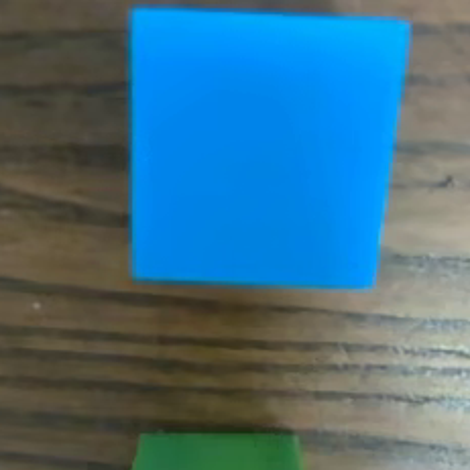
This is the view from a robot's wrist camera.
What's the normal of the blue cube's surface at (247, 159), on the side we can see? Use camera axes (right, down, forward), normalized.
x=-0.02, y=0.16, z=-0.99
